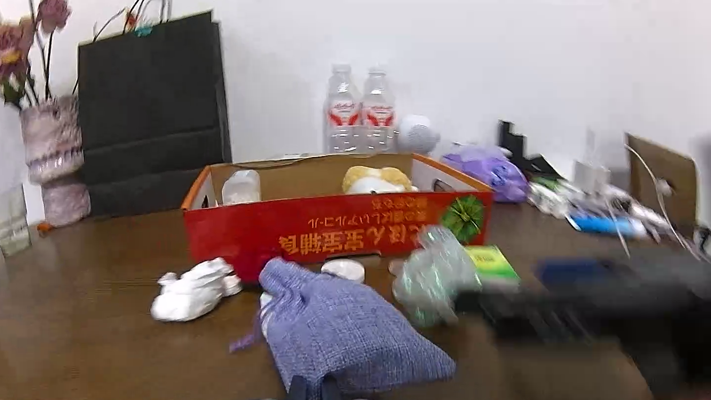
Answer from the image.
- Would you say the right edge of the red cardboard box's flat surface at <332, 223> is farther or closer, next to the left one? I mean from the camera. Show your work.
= Normal (right, down, forward): (0.27, 0.31, -0.91)
Result: farther
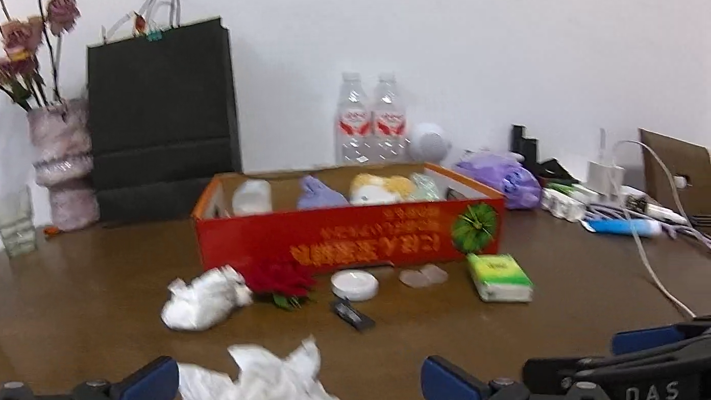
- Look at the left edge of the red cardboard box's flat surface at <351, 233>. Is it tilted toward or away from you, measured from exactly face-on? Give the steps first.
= Normal (right, down, forward): (0.24, 0.28, -0.93)
Result: toward
